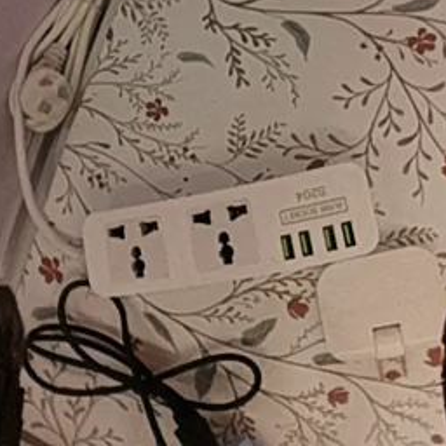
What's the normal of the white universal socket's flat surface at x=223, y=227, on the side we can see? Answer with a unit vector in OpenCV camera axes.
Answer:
x=-0.25, y=0.00, z=-0.97
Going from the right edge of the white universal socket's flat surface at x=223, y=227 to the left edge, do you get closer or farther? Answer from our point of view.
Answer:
Farther.
